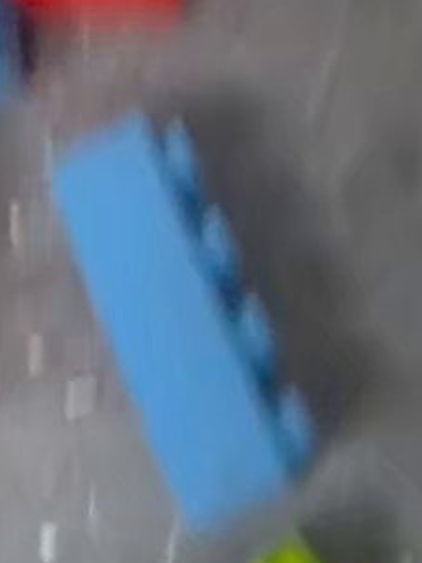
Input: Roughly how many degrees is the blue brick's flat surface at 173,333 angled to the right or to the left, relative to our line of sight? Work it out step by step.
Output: Normal (right, down, forward): x=-0.13, y=-0.15, z=-0.98
Result: to the left by 9 degrees
